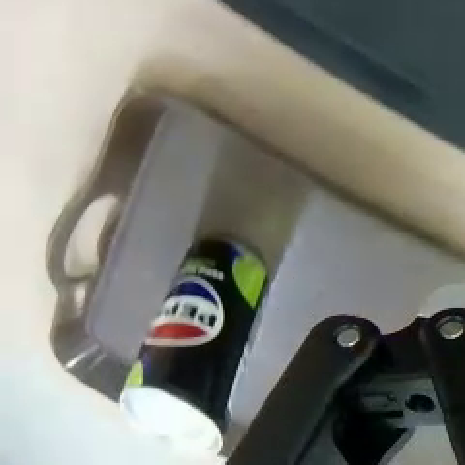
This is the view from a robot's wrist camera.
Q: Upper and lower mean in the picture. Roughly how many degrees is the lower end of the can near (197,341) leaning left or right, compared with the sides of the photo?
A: left by 21 deg
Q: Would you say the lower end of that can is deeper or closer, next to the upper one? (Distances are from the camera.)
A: closer
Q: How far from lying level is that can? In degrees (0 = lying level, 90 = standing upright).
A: 87 deg
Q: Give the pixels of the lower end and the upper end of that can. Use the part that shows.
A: (161,440) and (237,243)
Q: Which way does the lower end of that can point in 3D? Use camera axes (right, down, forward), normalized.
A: (-0.33, 0.66, -0.68)
